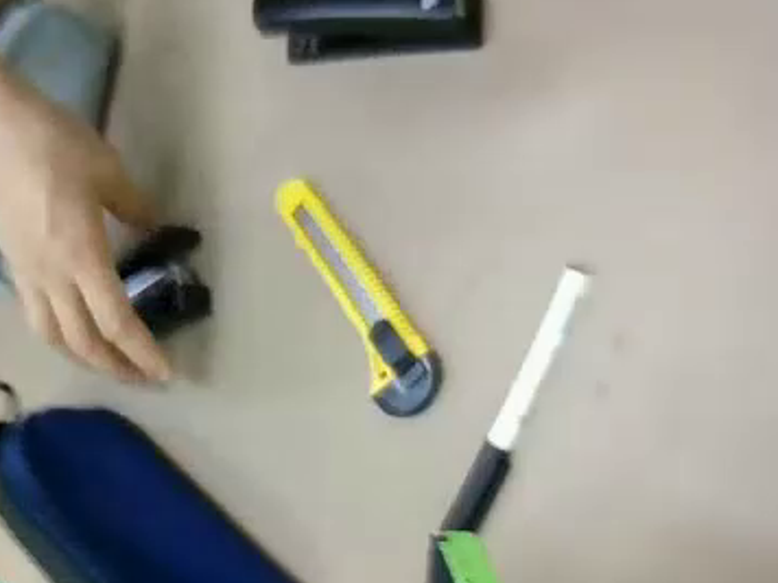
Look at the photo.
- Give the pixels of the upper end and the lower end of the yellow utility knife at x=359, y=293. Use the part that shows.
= x=285, y=182 and x=430, y=406
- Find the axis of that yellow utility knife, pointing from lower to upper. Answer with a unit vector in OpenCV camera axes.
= x=-0.50, y=-0.75, z=0.44
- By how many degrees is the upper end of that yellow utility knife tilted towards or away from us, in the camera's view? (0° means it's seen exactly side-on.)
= away by 28 deg
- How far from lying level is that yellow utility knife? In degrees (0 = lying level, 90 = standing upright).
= 4 deg
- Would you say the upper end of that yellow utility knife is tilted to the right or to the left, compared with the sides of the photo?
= left
